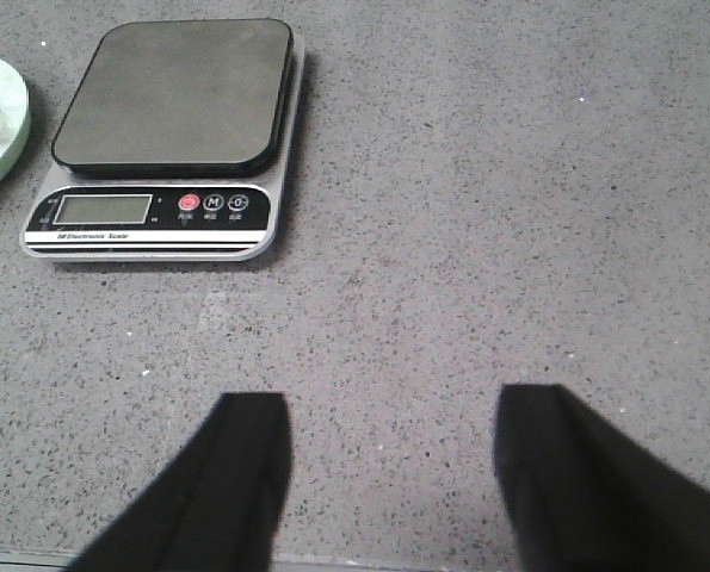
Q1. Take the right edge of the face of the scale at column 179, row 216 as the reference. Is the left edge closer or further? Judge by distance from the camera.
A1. further

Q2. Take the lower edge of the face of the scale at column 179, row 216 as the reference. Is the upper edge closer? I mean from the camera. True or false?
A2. false

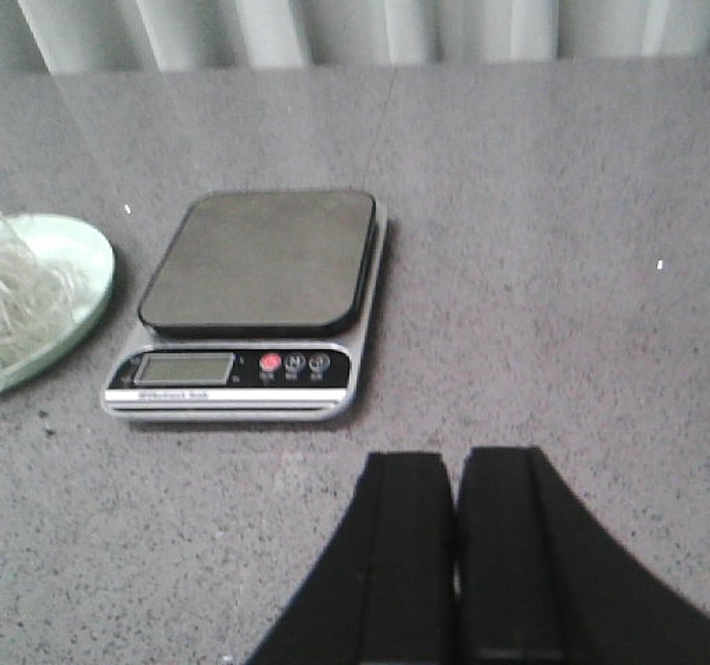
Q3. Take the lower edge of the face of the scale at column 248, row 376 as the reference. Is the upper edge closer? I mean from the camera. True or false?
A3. false

